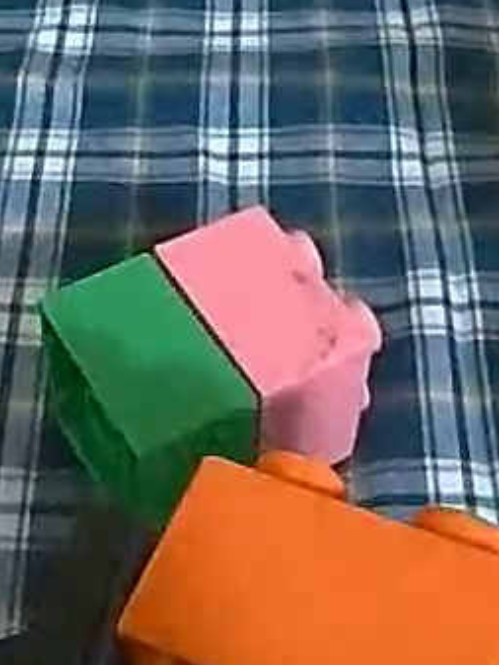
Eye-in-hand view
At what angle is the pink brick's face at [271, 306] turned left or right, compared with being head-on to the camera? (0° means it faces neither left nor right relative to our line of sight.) right by 5°
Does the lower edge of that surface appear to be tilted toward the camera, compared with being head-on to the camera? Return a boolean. true
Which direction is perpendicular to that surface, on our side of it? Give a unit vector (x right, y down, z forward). x=0.06, y=-0.59, z=-0.80
